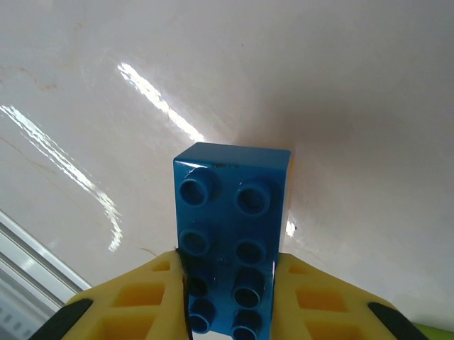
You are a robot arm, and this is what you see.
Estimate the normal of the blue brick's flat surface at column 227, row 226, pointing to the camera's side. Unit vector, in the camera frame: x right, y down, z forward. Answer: [-0.22, 0.29, -0.93]
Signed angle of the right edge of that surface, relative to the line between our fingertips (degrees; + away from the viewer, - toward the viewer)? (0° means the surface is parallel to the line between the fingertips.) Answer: -13
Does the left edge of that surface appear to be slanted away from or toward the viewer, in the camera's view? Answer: Away from the viewer.
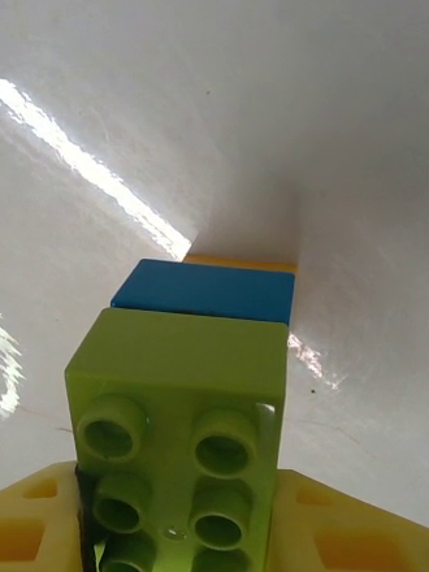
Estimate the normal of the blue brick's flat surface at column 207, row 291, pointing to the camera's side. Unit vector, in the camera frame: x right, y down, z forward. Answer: [0.06, -0.90, -0.44]
